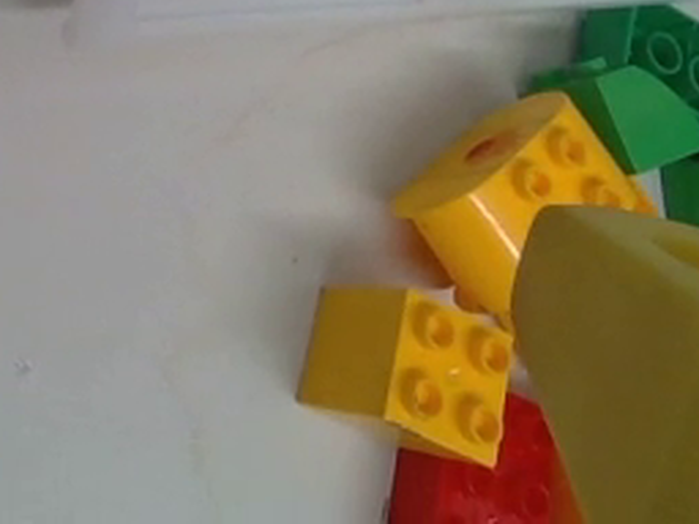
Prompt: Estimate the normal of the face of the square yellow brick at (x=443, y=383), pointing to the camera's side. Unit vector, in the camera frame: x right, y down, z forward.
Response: (0.51, -0.05, -0.86)

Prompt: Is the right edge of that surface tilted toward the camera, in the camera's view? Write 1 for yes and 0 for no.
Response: 0

